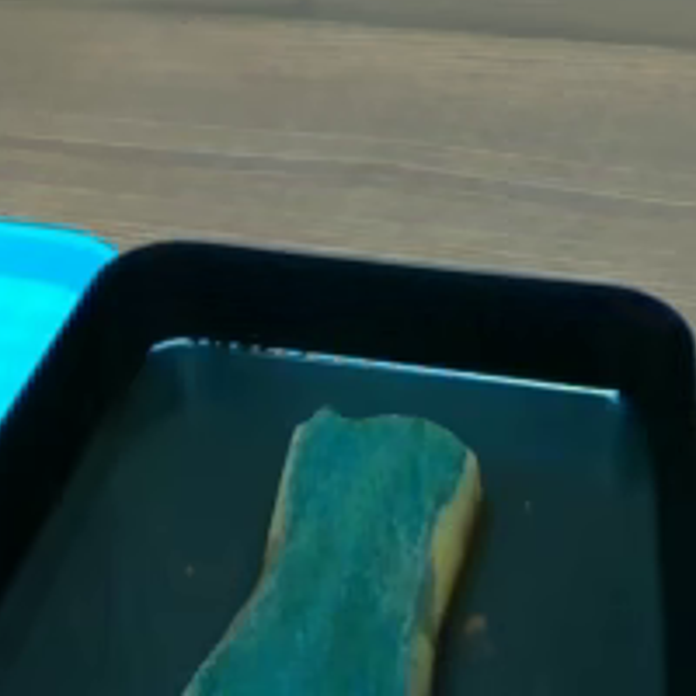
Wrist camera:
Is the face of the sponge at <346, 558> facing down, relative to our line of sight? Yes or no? no
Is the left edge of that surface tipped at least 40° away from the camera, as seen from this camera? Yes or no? no
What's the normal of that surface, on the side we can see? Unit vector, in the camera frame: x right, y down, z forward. [-0.19, -0.77, -0.61]
